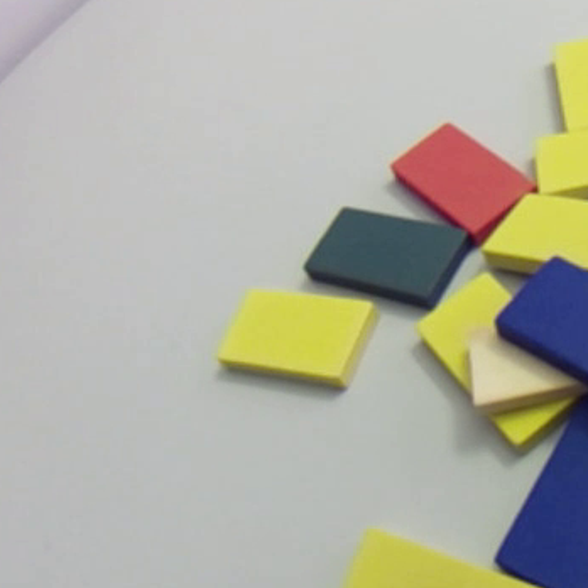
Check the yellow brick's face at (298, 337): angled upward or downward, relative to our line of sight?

Up

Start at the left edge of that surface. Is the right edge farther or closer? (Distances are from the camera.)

Closer

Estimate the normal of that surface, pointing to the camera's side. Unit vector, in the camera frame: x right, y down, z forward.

(-0.48, -0.54, -0.69)

